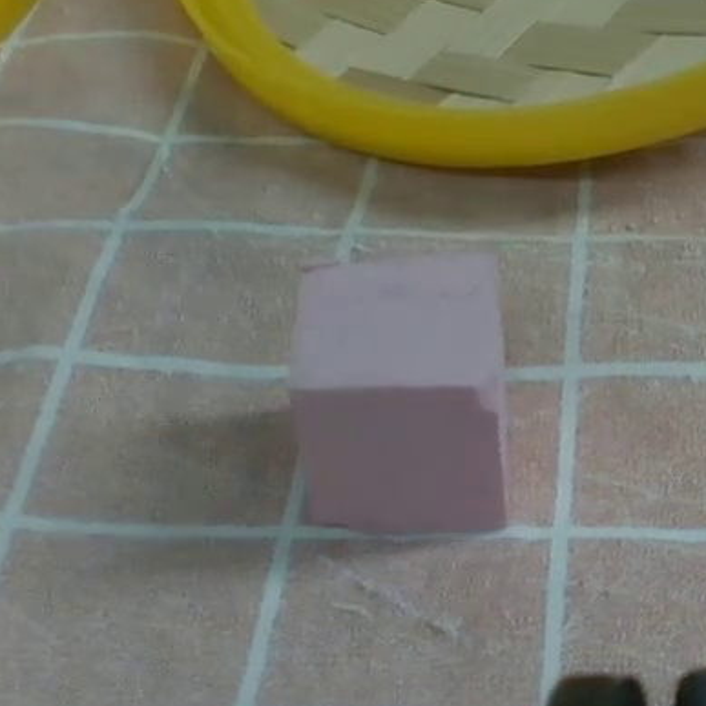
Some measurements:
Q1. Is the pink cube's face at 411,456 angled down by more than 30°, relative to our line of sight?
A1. Yes.

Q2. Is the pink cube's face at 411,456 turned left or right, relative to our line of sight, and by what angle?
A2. 6° left.

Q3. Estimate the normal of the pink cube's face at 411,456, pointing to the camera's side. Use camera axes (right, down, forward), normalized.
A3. (-0.10, 0.66, -0.74)

